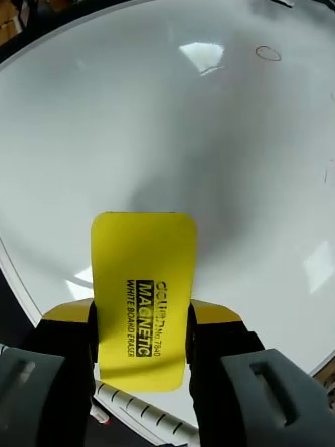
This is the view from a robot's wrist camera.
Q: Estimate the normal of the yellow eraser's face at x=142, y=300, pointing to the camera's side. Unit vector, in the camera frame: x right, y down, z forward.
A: [0.14, 0.00, -0.99]
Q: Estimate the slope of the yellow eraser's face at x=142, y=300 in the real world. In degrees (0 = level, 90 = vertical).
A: 3 deg.
